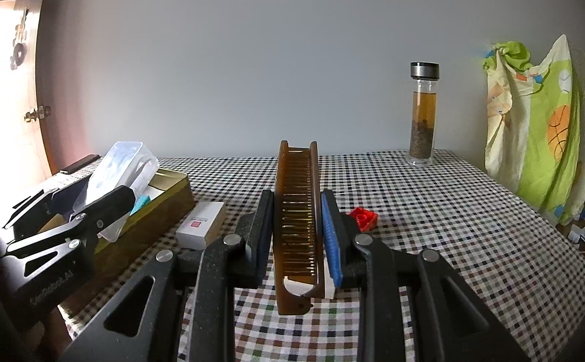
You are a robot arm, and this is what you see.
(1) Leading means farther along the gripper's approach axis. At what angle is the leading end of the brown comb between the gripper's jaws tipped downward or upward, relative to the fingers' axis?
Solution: 33° up
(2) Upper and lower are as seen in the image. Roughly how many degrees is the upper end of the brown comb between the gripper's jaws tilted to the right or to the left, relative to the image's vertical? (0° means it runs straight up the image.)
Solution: 1° left
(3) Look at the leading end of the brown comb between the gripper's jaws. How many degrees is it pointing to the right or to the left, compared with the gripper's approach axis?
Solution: 0°
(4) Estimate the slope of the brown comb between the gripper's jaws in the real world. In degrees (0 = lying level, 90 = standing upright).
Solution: 33°
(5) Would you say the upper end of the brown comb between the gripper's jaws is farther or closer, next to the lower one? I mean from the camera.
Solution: Farther
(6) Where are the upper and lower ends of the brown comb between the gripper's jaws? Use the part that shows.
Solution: (296,140) and (299,315)
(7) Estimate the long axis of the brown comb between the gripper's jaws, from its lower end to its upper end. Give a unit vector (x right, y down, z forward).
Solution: (0.00, -0.86, 0.51)
